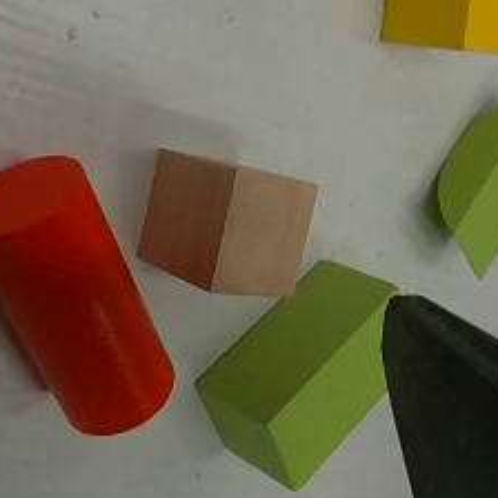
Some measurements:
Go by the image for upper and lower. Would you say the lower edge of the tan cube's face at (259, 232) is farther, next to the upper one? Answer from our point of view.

Yes.

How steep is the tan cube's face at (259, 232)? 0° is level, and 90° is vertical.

1 degree.

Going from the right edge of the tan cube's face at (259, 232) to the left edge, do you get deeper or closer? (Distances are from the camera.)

Closer.

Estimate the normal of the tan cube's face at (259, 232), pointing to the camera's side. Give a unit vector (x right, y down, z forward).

[0.67, 0.24, -0.70]

